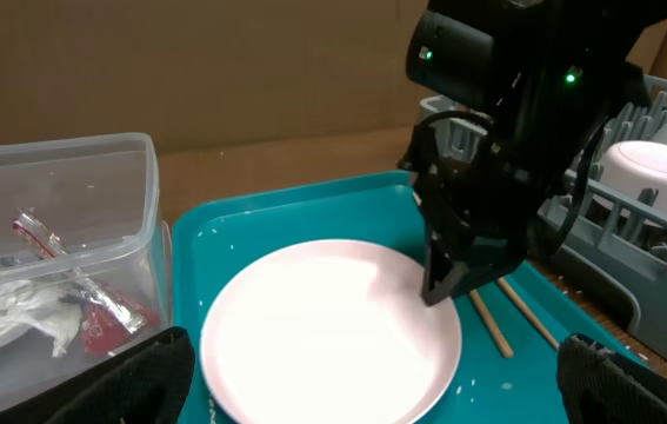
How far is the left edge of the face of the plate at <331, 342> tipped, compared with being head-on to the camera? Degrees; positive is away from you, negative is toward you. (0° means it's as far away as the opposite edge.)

2

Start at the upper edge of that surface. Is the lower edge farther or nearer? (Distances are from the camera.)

nearer

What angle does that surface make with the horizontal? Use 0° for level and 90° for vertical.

2°

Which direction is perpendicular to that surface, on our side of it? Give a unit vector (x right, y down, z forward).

(-0.01, -0.82, -0.57)

